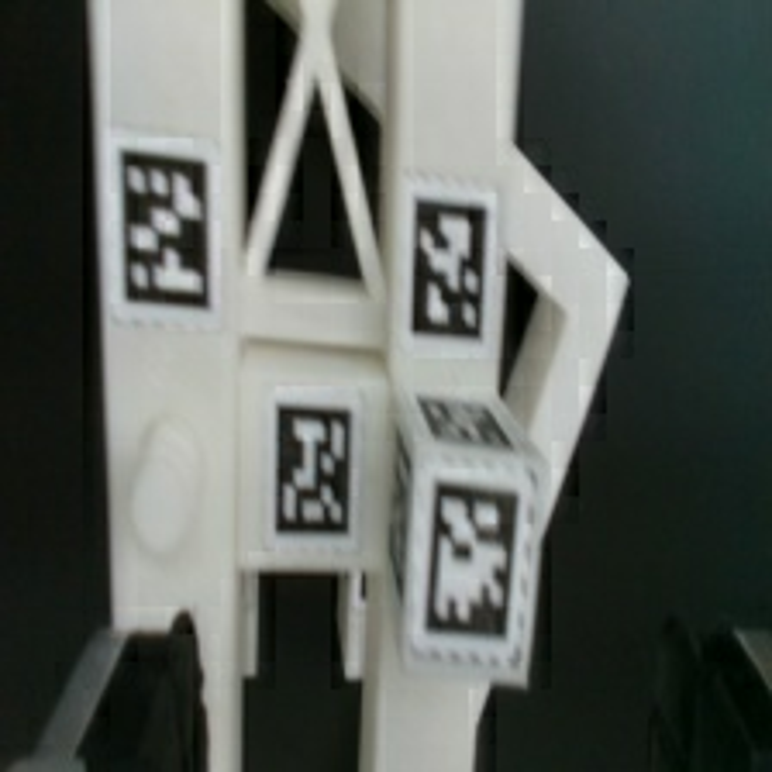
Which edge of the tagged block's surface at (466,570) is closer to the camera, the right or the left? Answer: the left edge
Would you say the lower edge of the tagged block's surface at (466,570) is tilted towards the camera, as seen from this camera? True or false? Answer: false
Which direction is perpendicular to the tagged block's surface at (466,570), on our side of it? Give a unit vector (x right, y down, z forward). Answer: x=0.13, y=0.24, z=-0.96
